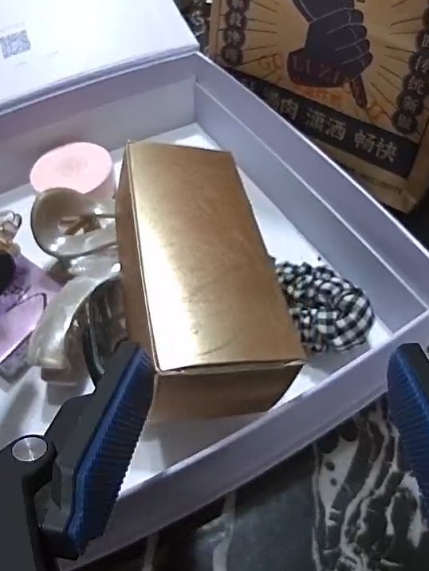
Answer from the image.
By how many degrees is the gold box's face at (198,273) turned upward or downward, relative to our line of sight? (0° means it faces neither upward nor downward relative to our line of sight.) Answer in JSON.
{"direction": "up", "degrees": 40}
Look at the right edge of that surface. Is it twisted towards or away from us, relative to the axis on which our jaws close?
away
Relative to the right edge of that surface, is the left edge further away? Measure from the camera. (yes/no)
no
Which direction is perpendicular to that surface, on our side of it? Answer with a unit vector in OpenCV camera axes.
x=0.22, y=-0.61, z=-0.76
